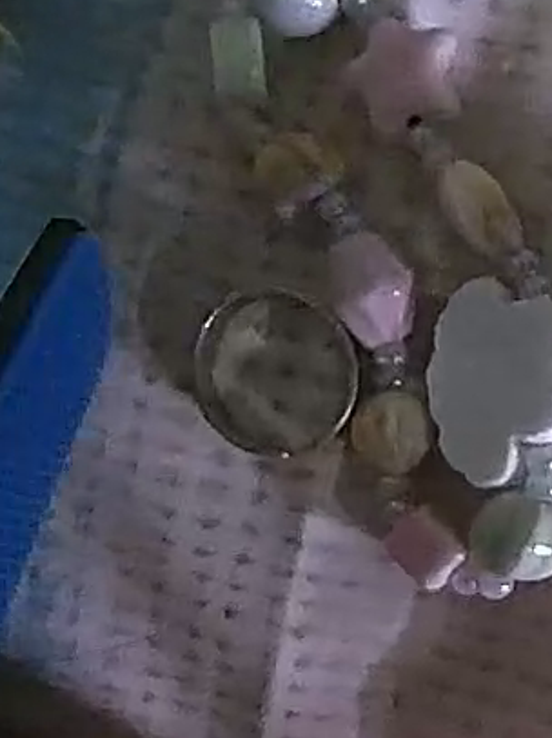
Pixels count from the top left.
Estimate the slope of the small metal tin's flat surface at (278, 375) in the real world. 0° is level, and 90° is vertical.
4 deg.

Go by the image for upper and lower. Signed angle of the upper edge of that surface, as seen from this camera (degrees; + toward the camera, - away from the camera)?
3

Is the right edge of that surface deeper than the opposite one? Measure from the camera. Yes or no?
No.

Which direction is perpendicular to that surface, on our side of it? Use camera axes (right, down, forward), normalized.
x=-0.26, y=0.05, z=-0.96

